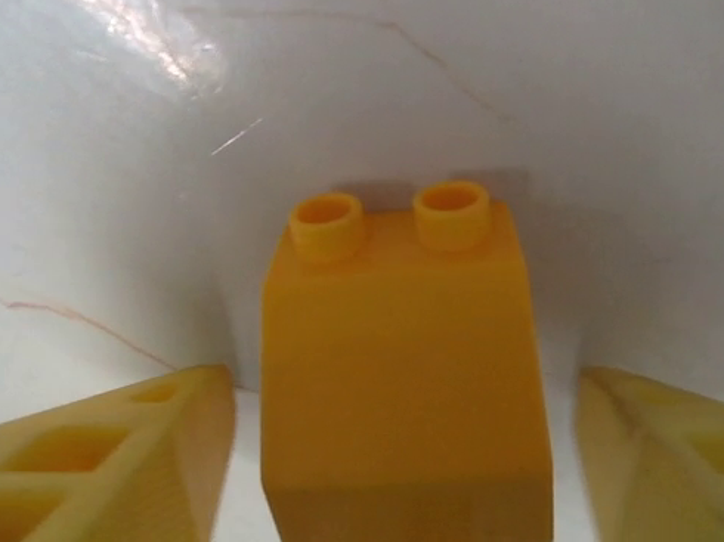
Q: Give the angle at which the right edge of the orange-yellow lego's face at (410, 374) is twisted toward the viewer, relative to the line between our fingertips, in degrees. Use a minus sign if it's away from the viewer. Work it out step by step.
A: Normal (right, down, forward): [-0.18, -0.26, -0.95]
Line between the fingertips: [1.00, 0.01, -0.07]
Result: 7
